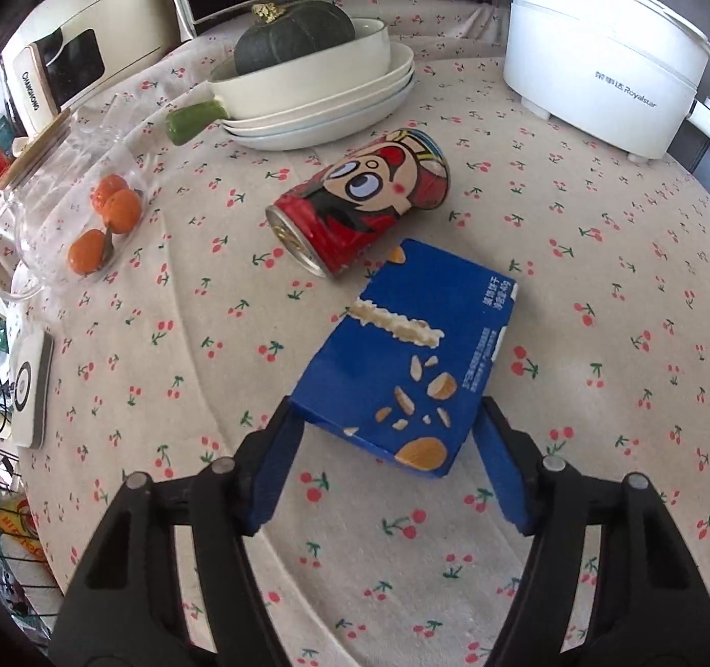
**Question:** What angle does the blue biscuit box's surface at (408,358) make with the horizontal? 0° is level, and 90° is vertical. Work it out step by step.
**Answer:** Normal (right, down, forward): x=-0.09, y=-0.51, z=-0.85
Up: x=-0.11, y=-0.39, z=-0.91
Result: 8°

